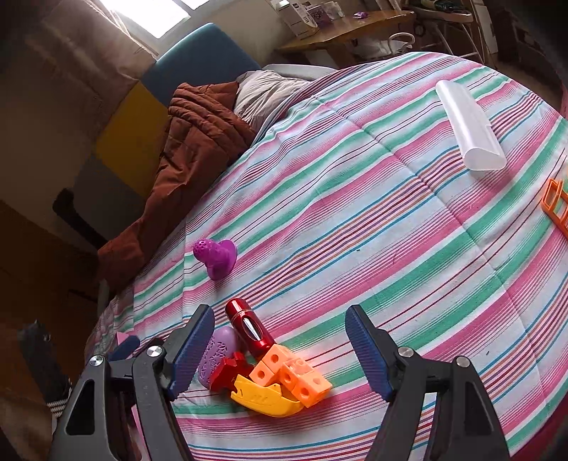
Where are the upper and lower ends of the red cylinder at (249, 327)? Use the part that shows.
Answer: (232, 298) and (267, 356)
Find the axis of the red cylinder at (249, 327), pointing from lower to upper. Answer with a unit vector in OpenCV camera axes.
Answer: [-0.54, -0.51, 0.67]
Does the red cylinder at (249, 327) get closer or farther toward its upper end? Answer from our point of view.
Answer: Farther
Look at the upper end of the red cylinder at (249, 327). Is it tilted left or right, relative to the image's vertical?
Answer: Left
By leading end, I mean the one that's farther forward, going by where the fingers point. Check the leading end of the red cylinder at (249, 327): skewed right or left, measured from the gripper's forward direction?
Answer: Left
